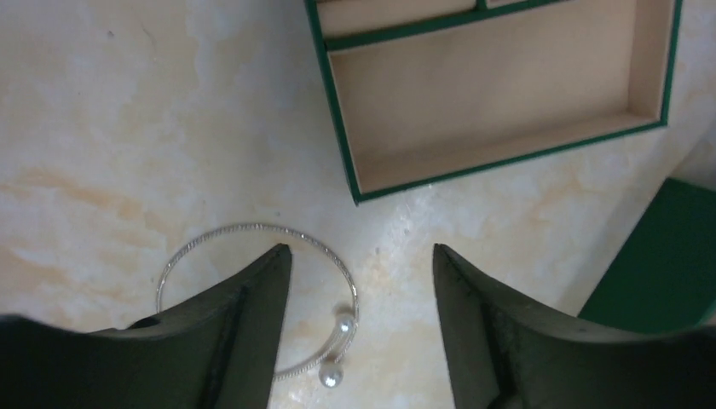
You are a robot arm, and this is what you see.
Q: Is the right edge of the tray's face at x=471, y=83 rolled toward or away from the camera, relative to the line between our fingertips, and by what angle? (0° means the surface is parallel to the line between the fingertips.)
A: away by 7°
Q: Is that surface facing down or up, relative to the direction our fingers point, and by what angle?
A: up by 28°
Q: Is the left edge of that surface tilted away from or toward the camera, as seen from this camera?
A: toward
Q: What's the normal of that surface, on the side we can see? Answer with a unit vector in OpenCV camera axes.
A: x=0.12, y=0.36, z=-0.92
